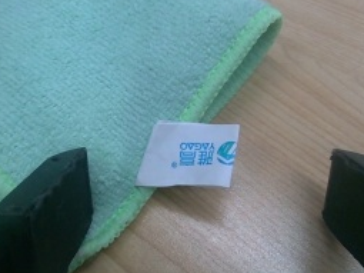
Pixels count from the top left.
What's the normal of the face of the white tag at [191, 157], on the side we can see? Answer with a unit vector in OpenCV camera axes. (-0.20, -0.25, -0.95)
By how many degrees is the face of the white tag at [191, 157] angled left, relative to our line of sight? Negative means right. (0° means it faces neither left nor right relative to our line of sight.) 10
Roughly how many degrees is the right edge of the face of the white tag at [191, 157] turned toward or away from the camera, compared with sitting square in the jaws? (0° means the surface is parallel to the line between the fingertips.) 12° toward the camera
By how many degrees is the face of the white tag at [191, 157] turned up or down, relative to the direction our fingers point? 30° up
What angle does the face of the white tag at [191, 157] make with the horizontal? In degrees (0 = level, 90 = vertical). 18°
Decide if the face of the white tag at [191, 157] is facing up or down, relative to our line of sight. Up
